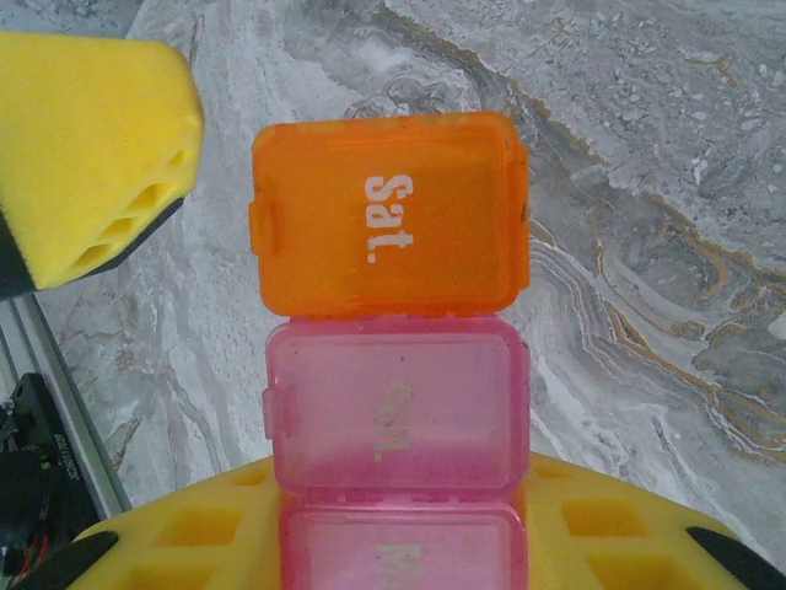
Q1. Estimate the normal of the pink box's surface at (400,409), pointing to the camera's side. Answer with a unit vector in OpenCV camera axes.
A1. x=-0.10, y=0.13, z=-0.99

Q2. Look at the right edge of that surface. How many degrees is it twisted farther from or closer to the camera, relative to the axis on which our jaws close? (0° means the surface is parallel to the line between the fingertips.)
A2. 5° closer.

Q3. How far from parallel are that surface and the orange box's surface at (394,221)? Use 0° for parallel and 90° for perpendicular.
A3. 3°.

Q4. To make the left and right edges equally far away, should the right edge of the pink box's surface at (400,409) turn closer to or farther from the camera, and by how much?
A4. Turn it 5° farther from the camera.

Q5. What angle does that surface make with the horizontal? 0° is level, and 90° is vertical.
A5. 31°.

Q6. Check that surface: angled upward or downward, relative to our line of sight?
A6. Down.

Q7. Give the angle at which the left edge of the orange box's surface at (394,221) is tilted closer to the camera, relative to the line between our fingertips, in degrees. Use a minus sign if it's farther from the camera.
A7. -7

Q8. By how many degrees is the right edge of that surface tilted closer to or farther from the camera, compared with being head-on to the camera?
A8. 7° closer.

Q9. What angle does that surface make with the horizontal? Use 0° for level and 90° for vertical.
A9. 29°.

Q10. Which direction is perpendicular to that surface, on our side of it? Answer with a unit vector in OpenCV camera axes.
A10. x=-0.13, y=0.09, z=-0.99

